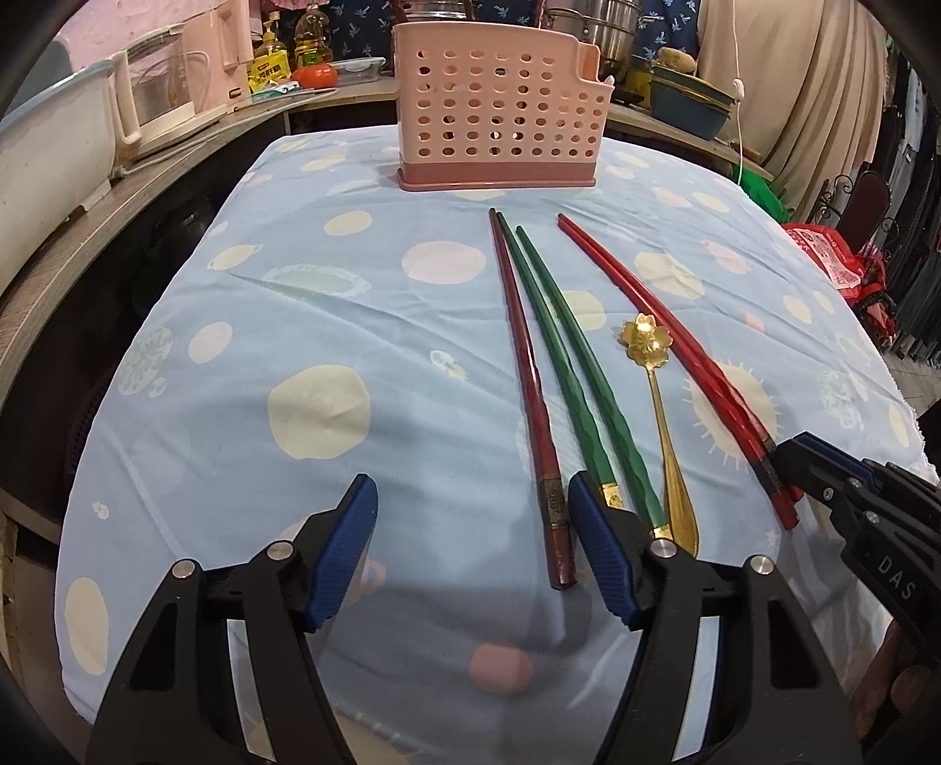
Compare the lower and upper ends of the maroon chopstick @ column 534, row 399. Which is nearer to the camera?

lower

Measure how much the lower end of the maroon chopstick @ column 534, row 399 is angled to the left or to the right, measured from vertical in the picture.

11 degrees right

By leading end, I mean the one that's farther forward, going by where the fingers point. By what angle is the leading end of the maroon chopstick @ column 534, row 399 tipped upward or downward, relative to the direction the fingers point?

38 degrees up

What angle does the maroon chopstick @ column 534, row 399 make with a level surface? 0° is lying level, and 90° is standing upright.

0 degrees

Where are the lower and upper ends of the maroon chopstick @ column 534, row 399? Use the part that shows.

column 564, row 590 and column 492, row 209

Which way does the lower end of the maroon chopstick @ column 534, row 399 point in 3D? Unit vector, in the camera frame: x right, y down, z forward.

(0.06, 0.80, -0.60)

